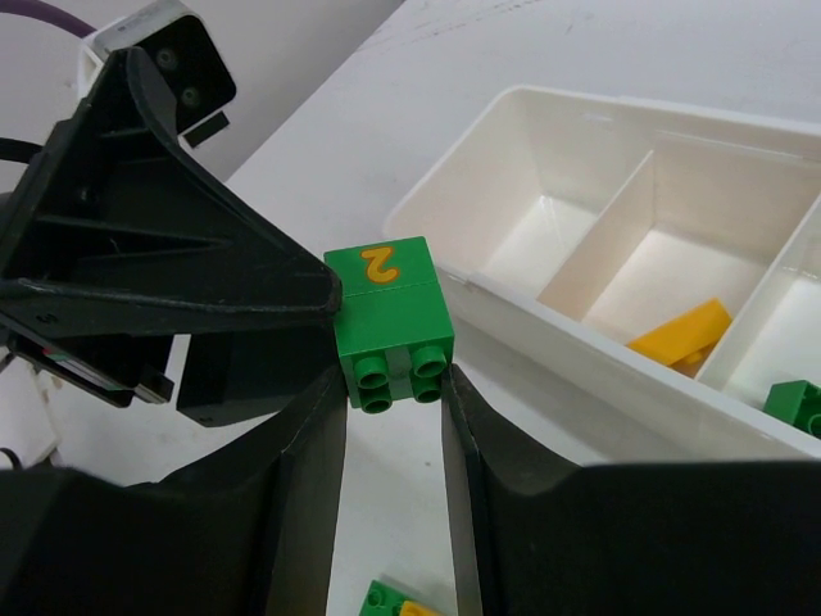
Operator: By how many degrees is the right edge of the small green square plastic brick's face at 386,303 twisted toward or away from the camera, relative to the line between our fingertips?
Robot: 2 degrees away from the camera
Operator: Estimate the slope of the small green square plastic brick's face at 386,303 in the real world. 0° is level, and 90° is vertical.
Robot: 25 degrees
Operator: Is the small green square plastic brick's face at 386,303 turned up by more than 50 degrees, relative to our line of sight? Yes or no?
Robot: no
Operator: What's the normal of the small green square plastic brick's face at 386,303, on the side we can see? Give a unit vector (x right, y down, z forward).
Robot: x=0.01, y=-0.61, z=-0.79
